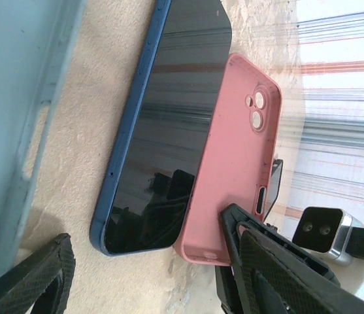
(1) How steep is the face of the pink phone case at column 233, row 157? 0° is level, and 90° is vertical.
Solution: 19 deg
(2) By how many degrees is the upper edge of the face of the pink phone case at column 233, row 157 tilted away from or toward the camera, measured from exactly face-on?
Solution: 5 deg toward
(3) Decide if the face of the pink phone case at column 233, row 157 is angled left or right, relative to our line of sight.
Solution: right
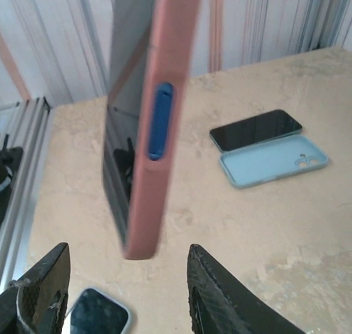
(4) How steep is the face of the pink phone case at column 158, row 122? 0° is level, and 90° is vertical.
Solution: 67 deg
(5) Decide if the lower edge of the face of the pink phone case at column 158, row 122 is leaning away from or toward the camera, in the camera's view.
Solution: away
